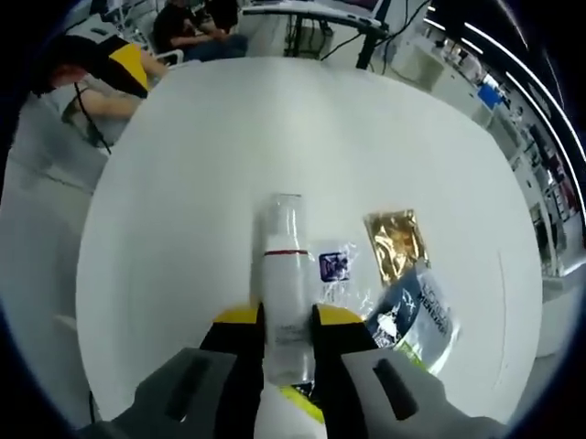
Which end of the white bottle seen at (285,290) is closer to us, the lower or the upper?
lower
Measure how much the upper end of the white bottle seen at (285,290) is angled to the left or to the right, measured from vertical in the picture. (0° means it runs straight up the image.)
2 degrees left
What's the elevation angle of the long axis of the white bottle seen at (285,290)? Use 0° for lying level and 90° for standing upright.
11 degrees
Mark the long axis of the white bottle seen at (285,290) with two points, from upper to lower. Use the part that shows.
(283,194) and (288,385)
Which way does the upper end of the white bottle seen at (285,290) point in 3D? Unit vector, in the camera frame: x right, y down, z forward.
[-0.04, -0.82, 0.57]
